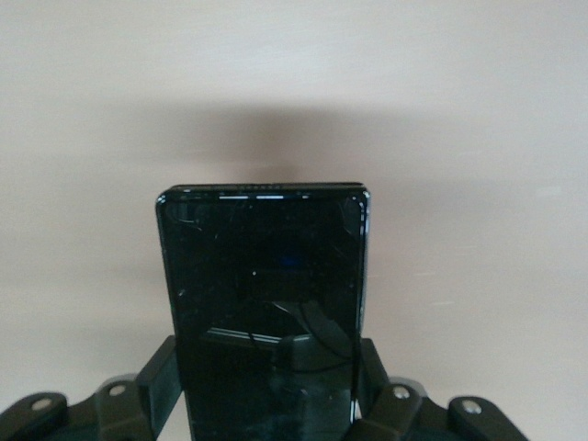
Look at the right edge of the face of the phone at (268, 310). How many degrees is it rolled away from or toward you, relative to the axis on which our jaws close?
toward by 3°
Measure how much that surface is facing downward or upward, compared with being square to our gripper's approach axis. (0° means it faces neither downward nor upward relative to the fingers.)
down by 12°
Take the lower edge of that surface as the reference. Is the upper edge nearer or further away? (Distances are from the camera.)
nearer
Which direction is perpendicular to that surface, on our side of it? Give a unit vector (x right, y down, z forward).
x=-0.04, y=0.31, z=-0.95
